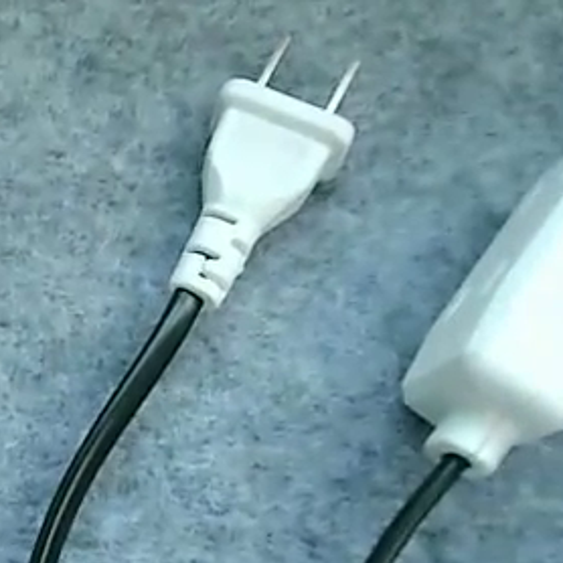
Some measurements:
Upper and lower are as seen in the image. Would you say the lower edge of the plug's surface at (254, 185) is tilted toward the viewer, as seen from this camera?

Yes

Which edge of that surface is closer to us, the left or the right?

The left edge

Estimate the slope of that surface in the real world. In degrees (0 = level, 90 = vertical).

4 deg

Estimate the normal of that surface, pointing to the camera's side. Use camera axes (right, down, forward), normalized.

(0.27, -0.34, -0.90)

